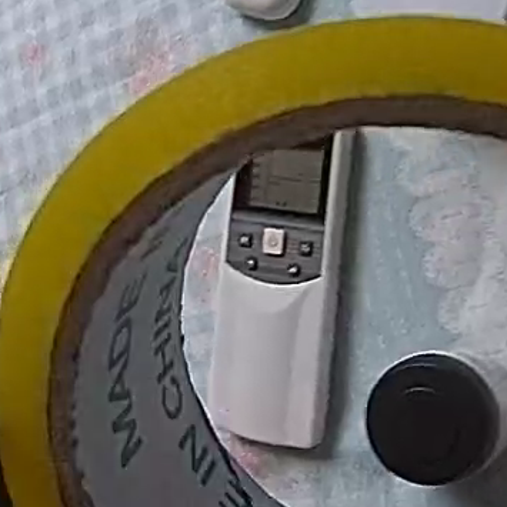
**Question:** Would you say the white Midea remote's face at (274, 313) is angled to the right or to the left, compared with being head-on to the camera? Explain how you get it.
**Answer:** Normal (right, down, forward): (-0.48, -0.01, -0.88)
Result: to the left

